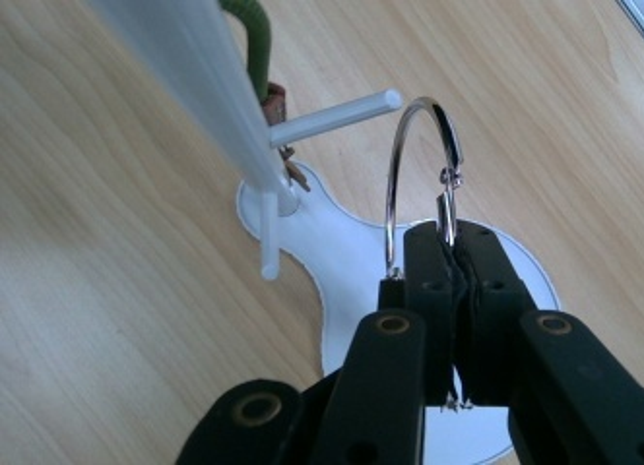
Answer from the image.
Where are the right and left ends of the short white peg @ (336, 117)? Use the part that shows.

(401, 97) and (270, 138)

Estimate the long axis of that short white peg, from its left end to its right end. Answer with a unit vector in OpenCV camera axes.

x=0.80, y=-0.15, z=-0.59

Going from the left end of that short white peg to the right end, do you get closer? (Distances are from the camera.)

yes

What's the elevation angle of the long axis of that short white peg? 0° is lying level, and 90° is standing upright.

34°

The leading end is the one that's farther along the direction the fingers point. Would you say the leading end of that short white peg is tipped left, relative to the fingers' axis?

yes

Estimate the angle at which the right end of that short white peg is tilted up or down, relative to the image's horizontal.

17° up

